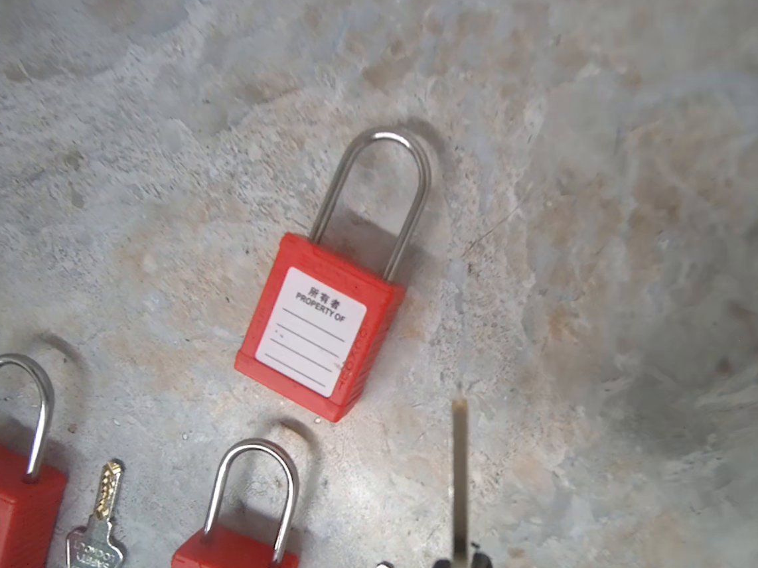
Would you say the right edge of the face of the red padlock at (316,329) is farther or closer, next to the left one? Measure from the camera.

Closer.

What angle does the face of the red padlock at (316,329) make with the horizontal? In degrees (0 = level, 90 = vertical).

0 deg.

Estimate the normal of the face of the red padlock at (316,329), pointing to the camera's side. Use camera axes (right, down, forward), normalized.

(-0.25, 0.03, -0.97)

